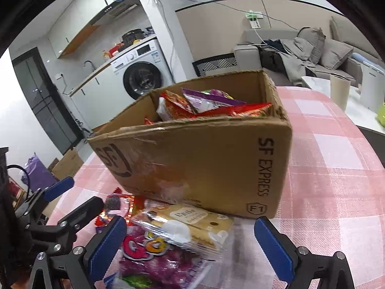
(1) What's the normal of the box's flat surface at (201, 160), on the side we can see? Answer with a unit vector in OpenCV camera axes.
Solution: (-0.36, 0.61, -0.71)
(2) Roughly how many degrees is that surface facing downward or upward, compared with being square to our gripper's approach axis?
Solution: 38 degrees down
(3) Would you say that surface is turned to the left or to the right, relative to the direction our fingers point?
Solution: left
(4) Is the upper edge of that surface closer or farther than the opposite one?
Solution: closer
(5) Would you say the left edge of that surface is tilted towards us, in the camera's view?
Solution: nope
